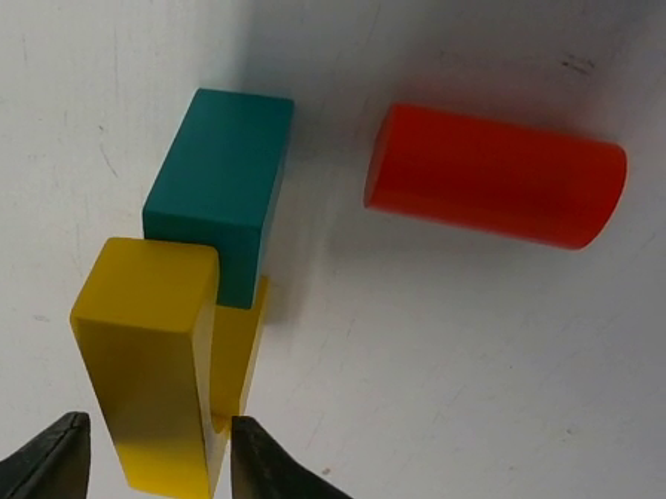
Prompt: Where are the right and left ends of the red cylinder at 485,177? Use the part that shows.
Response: 616,205 and 371,151

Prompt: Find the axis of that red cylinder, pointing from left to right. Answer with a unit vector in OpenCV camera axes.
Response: (0.96, 0.25, 0.10)

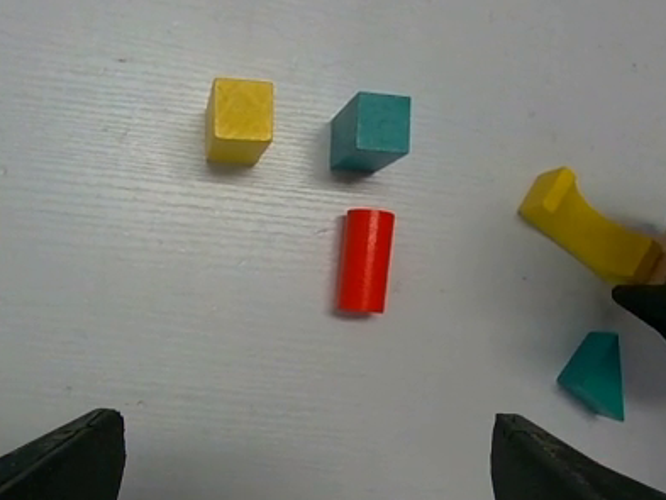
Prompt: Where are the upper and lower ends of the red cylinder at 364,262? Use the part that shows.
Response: 369,208 and 360,314

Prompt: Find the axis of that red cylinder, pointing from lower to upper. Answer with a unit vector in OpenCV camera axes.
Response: (0.08, -0.99, 0.07)

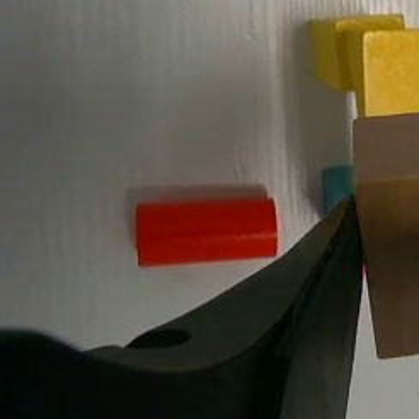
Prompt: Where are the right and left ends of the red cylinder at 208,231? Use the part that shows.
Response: 277,224 and 136,239

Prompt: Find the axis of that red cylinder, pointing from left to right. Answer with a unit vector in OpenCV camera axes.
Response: (1.00, -0.08, -0.02)

